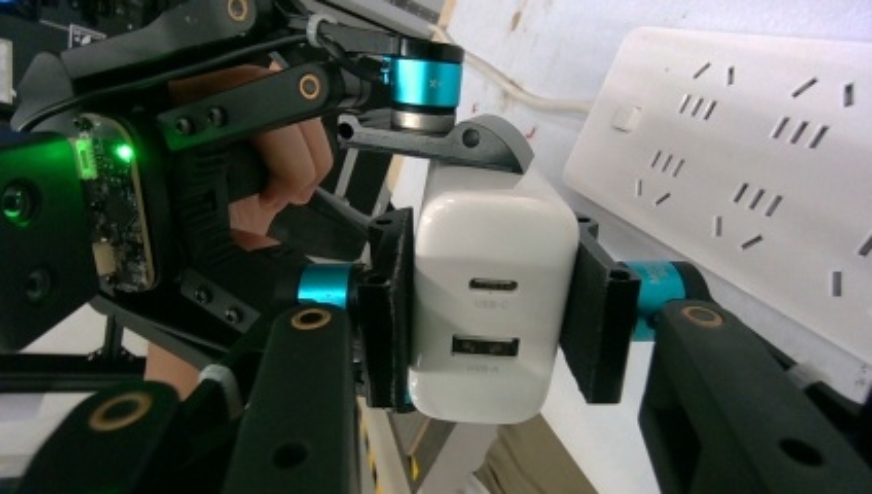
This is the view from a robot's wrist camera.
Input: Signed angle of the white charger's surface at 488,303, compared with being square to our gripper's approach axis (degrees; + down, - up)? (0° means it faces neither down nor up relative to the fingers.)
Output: 1
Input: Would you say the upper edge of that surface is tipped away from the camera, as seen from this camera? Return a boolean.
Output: false
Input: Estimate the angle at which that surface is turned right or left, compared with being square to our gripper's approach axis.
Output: left by 1°
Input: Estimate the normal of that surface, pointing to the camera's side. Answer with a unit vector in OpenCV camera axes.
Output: (0.00, 0.32, -0.95)
